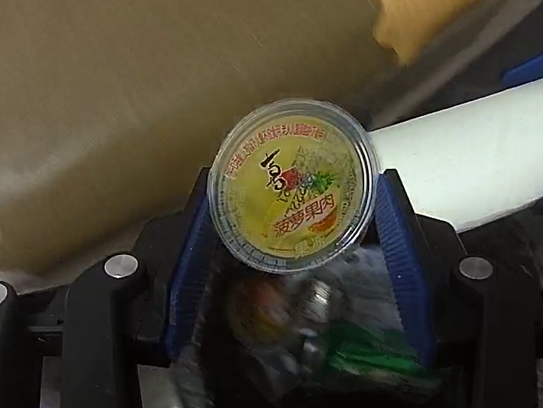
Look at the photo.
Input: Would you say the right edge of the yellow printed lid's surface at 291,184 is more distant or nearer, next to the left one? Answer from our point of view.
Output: more distant
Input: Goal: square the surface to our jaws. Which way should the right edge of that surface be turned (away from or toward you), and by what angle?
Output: turn it toward me by 15 degrees
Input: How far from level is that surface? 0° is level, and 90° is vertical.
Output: 24 degrees
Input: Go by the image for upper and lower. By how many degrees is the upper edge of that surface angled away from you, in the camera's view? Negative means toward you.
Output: -7
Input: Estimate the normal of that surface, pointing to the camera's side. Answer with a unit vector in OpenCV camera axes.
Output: (0.22, 0.16, -0.96)
